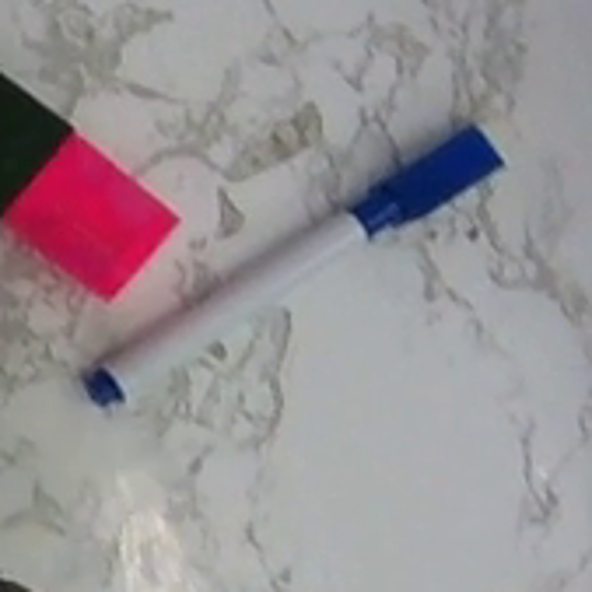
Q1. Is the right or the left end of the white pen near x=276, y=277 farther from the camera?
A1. The right end.

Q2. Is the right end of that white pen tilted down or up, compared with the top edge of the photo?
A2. Up.

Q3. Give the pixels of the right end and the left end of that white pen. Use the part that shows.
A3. x=490, y=143 and x=89, y=394

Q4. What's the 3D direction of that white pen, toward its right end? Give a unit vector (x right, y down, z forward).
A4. (0.77, -0.52, 0.37)

